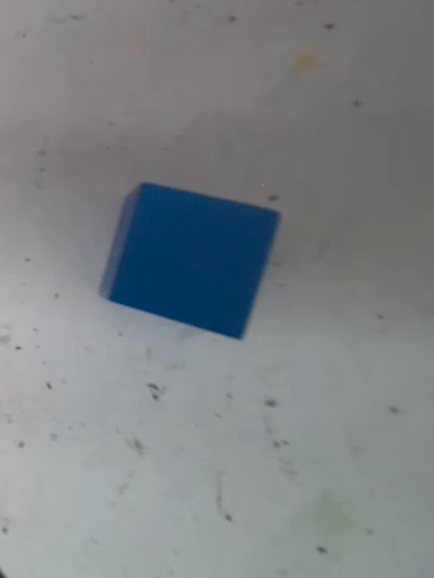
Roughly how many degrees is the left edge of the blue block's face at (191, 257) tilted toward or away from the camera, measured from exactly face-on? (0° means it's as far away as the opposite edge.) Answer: 11 degrees toward
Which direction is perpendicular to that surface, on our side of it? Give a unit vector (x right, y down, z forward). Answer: x=0.22, y=0.04, z=-0.98
